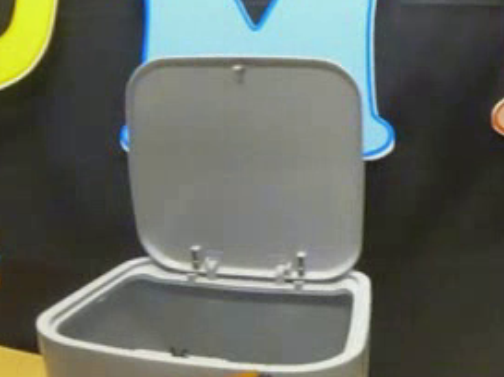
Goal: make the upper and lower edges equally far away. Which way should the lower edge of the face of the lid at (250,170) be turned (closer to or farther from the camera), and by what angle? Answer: Turn it closer to the camera by 18 deg
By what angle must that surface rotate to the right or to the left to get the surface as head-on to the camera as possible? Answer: Turn it right by 12 deg
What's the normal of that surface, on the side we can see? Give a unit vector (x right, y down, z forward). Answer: x=-0.19, y=0.34, z=-0.92
